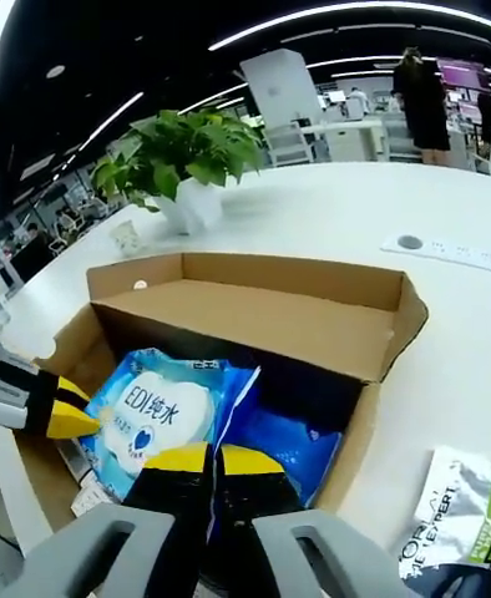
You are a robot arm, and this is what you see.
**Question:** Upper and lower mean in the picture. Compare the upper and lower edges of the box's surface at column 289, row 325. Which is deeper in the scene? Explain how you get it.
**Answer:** Normal (right, down, forward): x=0.00, y=-0.97, z=-0.23
Result: the upper edge

